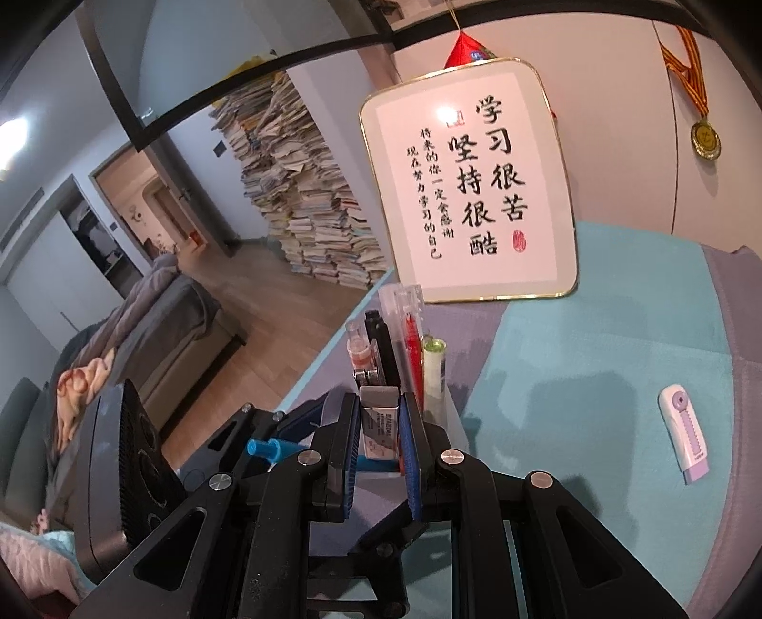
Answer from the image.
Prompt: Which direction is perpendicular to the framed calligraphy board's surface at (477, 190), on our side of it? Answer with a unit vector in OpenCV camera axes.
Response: [-0.45, 0.36, -0.82]

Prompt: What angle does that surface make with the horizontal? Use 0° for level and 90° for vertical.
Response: 64 deg

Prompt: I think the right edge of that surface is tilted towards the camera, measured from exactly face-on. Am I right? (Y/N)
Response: Y

